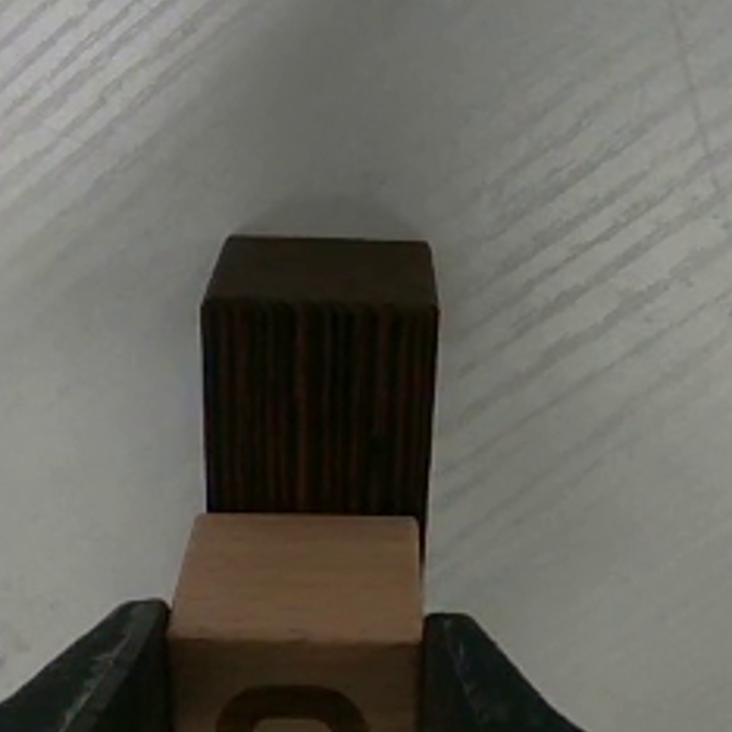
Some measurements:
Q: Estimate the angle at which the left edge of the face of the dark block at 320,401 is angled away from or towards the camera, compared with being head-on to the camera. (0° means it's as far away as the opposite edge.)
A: Away from the camera by 2 degrees.
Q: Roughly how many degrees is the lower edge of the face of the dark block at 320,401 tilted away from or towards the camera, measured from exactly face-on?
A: Away from the camera by 22 degrees.
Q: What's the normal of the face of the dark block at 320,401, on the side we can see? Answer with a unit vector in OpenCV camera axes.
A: [0.00, 0.35, -0.94]
